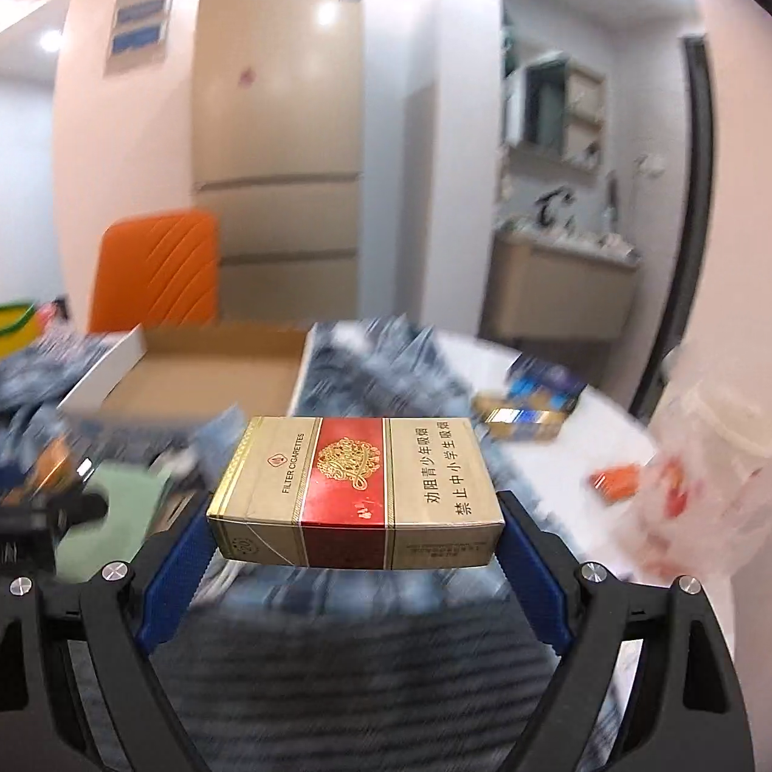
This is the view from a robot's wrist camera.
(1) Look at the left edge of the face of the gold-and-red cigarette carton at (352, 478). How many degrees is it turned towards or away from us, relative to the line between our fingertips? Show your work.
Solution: Normal (right, down, forward): x=0.02, y=-0.87, z=-0.49
Line between the fingertips: x=1.00, y=0.00, z=0.09
Result: 1 degree away from us
